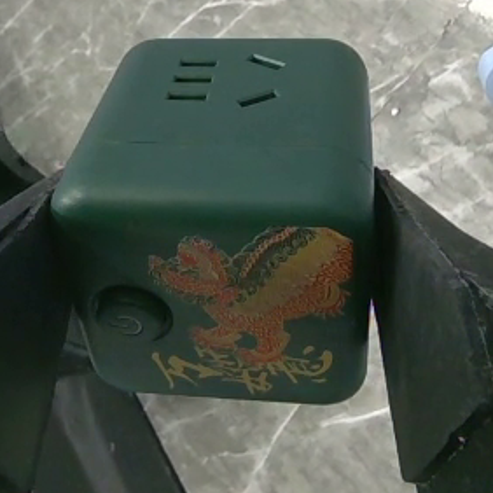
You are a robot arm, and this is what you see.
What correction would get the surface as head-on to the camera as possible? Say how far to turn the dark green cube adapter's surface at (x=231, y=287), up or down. turn it up by 47 degrees
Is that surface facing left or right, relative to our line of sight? left
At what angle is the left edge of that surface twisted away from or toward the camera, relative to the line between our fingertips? away by 5 degrees
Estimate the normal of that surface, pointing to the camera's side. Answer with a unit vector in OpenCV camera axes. (-0.09, 0.69, -0.72)
